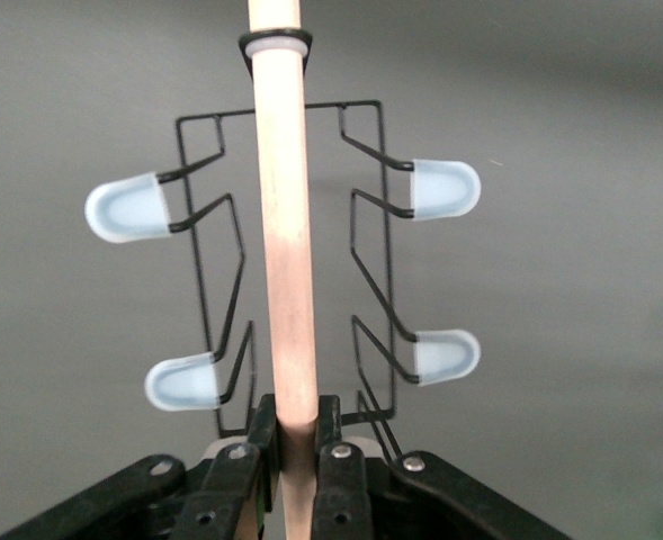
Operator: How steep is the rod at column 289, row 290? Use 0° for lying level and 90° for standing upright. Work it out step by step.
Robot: Ends: upper column 276, row 48; lower column 302, row 539
Axis, lower to upper (right, down, forward): [-0.03, -0.98, -0.21]
Up: [0.08, 0.21, -0.97]
Result: 0 degrees
